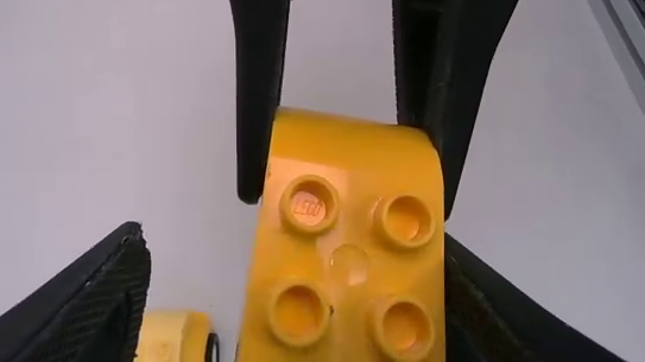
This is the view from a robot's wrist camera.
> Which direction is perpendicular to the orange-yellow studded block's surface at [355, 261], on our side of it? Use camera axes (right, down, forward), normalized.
(0.16, -0.21, -0.96)
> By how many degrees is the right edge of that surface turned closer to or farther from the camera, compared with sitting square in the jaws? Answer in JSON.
{"direction": "farther", "degrees": 4}
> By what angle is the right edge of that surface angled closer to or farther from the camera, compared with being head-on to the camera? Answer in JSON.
{"direction": "farther", "degrees": 13}
